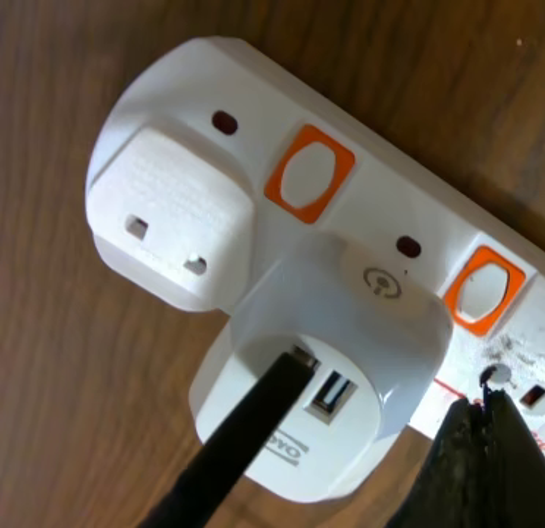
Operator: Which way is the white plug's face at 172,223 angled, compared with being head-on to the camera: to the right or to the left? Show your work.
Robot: Normal (right, down, forward): [-0.46, 0.42, -0.78]
Result: to the left
